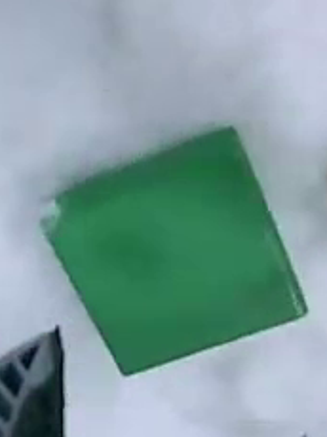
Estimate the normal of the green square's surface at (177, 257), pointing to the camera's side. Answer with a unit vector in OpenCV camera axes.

[0.02, 0.46, -0.89]

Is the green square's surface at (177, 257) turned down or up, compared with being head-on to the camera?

Down

